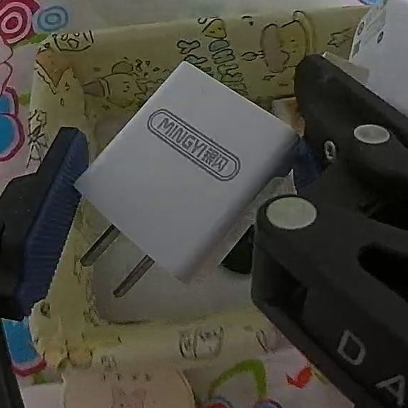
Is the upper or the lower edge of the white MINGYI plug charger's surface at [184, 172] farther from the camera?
upper
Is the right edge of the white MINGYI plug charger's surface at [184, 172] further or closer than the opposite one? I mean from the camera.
closer
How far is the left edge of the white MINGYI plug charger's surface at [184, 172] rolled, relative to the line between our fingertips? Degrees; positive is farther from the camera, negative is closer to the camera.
13
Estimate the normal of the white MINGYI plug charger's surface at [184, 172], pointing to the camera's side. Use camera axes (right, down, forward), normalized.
x=-0.17, y=-0.17, z=-0.97
